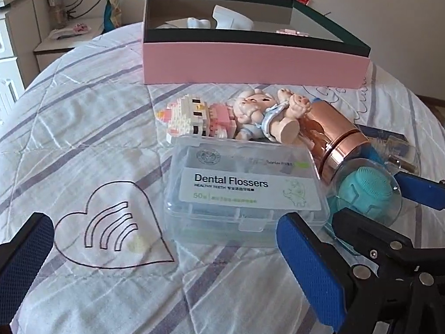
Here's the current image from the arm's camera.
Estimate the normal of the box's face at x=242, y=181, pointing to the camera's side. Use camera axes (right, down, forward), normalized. [0.14, -0.71, -0.69]
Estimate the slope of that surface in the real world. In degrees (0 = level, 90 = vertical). 2 deg.
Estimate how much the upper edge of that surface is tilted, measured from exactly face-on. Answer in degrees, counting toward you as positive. -43
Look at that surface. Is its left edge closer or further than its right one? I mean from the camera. Closer.
